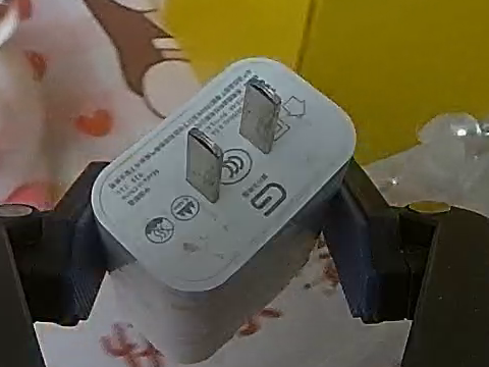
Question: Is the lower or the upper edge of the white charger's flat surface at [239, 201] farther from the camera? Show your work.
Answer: Normal (right, down, forward): [0.12, -0.41, -0.90]
Result: Upper

